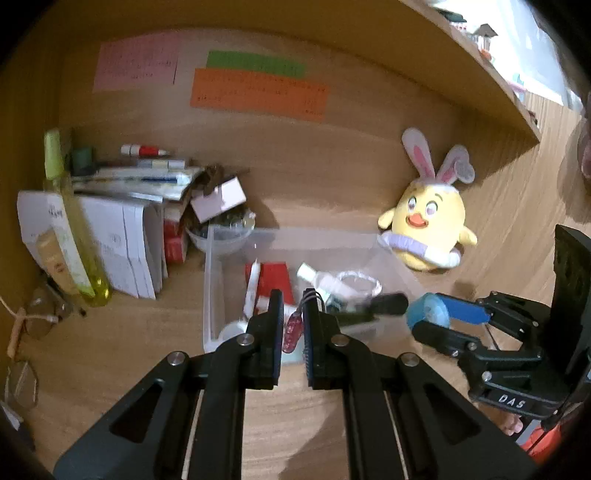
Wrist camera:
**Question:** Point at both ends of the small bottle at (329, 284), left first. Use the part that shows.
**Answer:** (298, 269) and (360, 298)

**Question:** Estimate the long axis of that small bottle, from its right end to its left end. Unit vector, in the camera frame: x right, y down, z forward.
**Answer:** x=-0.90, y=-0.42, z=0.13

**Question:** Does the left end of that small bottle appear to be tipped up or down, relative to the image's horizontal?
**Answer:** up

